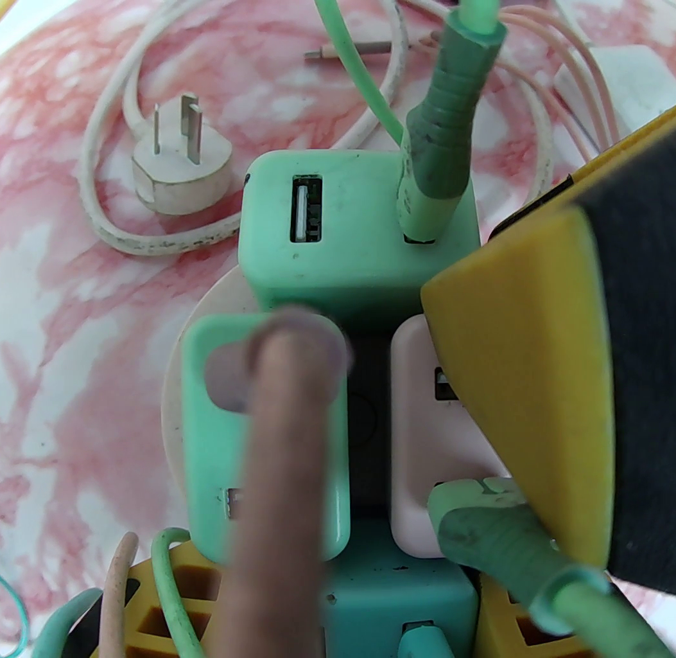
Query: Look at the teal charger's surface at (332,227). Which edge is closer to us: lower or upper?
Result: The lower edge.
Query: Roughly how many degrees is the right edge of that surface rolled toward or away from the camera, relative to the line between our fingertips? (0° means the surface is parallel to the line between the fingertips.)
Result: 1° toward the camera.
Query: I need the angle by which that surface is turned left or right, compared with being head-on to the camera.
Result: 2° left.
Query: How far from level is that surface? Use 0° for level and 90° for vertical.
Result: 4°.
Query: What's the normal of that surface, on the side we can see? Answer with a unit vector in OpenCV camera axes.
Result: (-0.02, -0.18, -0.98)
